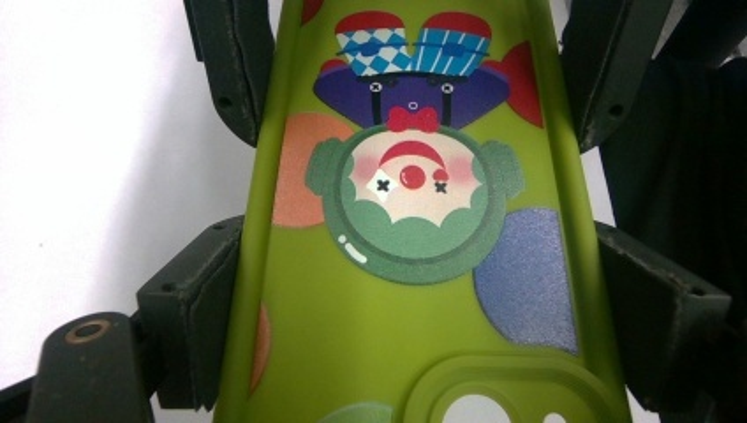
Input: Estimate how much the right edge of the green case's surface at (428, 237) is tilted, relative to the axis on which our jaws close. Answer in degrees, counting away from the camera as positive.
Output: -2
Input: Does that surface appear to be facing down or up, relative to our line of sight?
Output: Up
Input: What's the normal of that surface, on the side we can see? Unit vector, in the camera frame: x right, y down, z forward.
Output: [-0.03, -0.36, -0.93]
